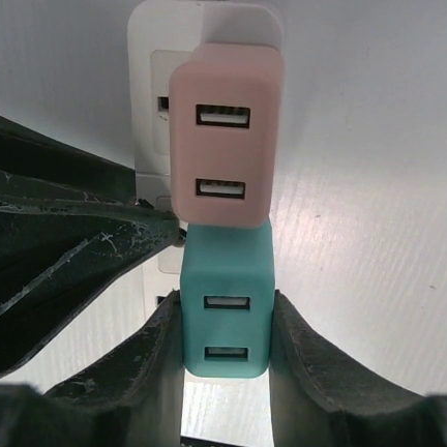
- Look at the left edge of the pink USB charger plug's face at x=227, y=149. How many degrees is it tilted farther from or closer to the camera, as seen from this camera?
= 6° farther from the camera
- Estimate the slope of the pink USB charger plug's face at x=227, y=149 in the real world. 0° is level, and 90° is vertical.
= 1°
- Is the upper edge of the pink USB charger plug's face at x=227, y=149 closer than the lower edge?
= yes
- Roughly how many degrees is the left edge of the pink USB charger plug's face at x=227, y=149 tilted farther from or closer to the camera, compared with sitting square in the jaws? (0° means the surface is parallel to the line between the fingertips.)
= 6° farther from the camera
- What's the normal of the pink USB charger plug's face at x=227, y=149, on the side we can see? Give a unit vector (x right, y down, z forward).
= (-0.11, 0.43, -0.89)
